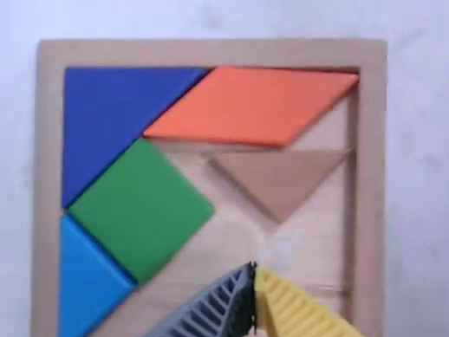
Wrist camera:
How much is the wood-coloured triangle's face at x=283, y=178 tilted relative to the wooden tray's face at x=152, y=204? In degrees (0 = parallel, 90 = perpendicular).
4°

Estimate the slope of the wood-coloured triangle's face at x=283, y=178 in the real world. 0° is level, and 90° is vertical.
10°

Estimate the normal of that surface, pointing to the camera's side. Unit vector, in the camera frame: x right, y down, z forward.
[-0.02, -0.01, -1.00]

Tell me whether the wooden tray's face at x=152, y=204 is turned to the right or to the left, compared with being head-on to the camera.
left

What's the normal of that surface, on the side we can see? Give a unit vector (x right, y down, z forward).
[-0.08, -0.04, -1.00]

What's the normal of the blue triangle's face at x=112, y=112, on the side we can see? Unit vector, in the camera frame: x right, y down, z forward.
[-0.16, -0.14, -0.98]

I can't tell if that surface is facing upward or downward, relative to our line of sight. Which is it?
up

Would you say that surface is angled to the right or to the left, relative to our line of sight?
left

